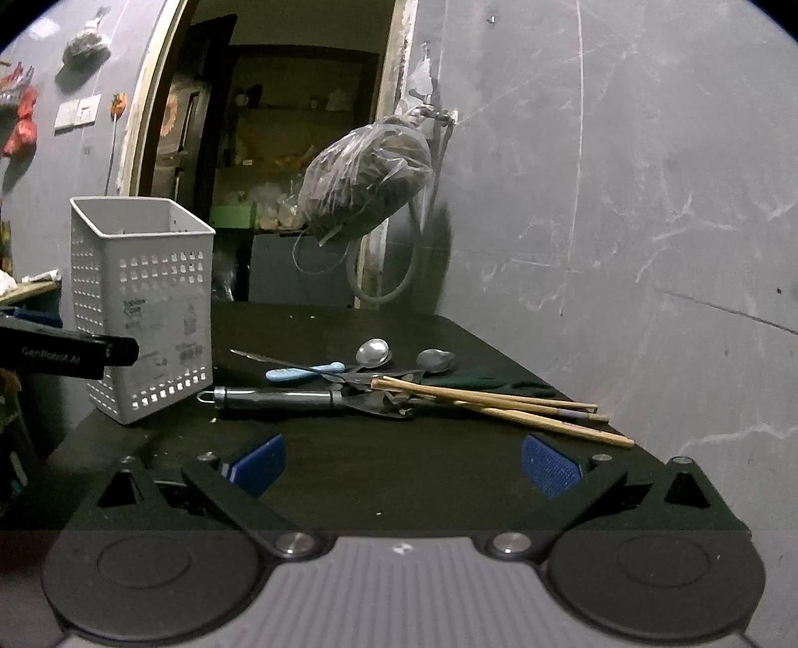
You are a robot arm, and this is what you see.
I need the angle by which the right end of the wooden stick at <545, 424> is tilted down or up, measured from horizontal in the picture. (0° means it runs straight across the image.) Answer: Down by 13°
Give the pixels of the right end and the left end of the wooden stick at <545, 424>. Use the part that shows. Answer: <635, 443> and <454, 401>
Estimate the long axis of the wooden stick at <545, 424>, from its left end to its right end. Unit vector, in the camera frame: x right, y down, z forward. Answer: [0.94, 0.21, -0.28]
